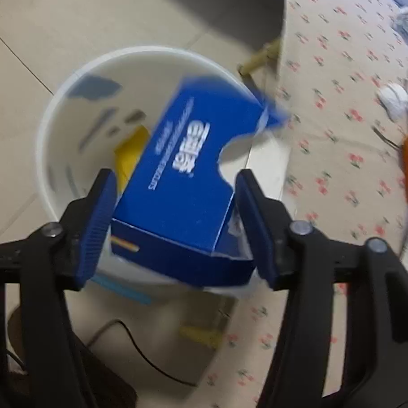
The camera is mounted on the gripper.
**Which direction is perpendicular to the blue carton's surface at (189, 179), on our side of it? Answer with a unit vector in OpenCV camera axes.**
(0.08, -0.19, -0.98)

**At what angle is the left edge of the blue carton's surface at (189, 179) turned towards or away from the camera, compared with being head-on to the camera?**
towards the camera by 2 degrees

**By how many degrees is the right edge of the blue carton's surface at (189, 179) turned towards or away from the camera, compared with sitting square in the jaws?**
towards the camera by 2 degrees

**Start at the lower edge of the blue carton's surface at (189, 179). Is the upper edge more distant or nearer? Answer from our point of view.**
more distant

